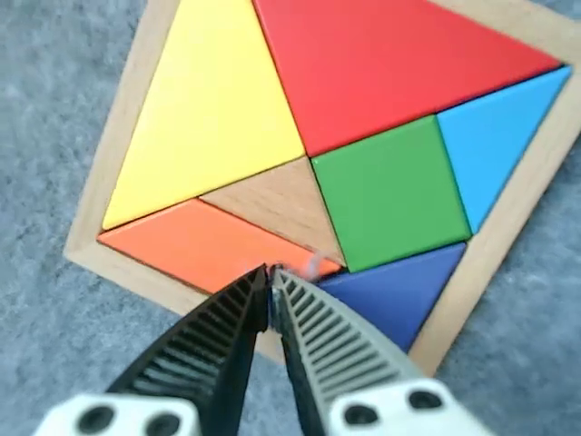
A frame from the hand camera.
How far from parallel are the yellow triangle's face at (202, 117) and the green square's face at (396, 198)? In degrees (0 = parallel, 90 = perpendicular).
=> 2 deg
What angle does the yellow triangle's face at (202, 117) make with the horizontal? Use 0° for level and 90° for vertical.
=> 2 deg
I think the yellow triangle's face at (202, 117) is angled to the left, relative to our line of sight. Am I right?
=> yep
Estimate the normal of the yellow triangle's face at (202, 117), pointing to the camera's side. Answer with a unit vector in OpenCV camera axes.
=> x=-0.16, y=0.17, z=-0.97
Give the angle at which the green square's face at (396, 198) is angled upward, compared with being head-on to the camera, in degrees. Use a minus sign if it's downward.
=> -8
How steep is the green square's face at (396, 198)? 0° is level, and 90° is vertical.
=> 2 deg
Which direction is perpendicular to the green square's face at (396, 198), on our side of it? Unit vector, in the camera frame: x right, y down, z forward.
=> x=-0.14, y=0.19, z=-0.97
